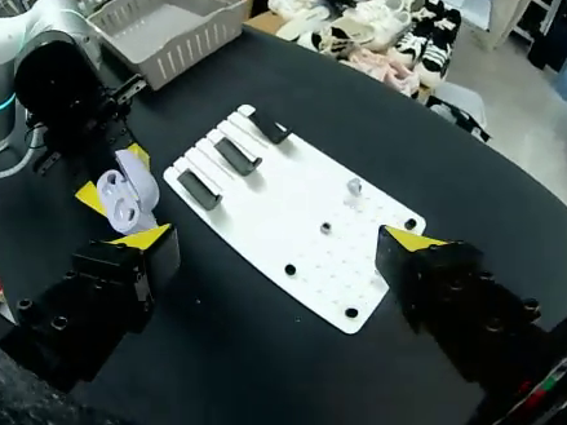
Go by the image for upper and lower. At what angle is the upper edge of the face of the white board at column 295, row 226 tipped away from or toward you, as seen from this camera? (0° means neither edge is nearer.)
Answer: away by 16°
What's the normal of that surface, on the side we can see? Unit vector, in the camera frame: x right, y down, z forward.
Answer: [-0.02, -0.33, -0.94]
